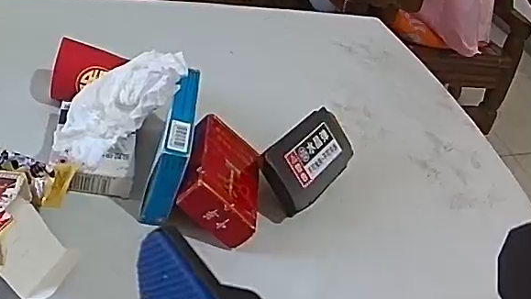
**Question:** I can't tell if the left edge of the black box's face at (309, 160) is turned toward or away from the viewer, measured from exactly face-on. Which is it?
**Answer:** toward the viewer

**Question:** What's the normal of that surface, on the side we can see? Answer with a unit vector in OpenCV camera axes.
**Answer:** [0.63, -0.44, -0.64]

